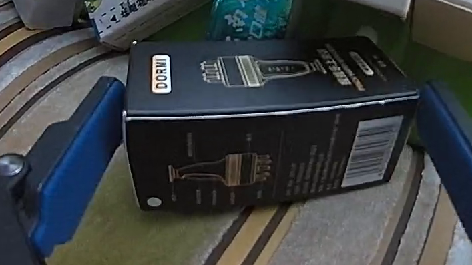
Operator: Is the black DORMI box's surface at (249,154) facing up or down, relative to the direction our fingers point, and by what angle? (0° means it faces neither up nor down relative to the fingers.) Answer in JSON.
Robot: {"direction": "down", "degrees": 2}
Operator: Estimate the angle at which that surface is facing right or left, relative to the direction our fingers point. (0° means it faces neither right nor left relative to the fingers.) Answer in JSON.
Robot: {"direction": "right", "degrees": 11}
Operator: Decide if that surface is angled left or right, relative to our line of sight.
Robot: right
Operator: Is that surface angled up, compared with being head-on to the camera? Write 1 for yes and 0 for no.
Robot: 0
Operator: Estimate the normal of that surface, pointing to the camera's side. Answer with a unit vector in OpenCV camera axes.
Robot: x=0.12, y=0.63, z=-0.76
